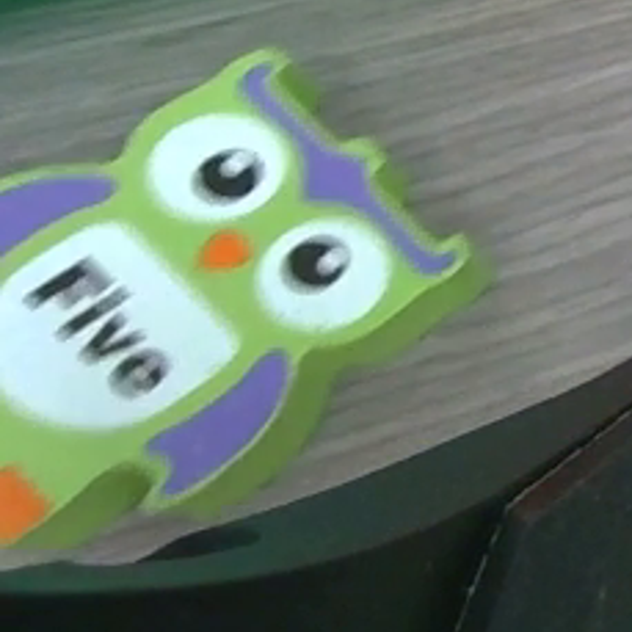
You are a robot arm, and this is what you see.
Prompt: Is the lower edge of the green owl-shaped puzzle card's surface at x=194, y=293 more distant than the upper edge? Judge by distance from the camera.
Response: no

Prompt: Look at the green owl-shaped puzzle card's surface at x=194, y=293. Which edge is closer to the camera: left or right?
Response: right

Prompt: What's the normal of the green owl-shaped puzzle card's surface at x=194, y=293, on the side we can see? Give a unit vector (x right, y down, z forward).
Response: [-0.26, -0.21, -0.94]

